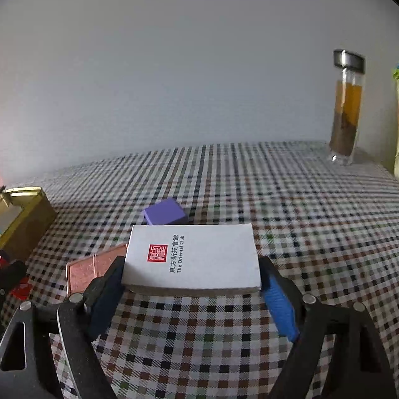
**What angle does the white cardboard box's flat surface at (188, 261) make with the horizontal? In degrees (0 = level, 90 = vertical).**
11°.

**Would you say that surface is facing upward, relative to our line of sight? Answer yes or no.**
Yes.

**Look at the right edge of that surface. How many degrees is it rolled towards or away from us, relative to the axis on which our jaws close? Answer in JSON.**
{"direction": "towards", "degrees": 4}

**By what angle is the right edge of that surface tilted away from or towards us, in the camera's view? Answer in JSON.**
{"direction": "towards", "degrees": 5}

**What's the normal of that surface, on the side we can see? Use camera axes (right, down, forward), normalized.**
(-0.04, -0.66, -0.75)

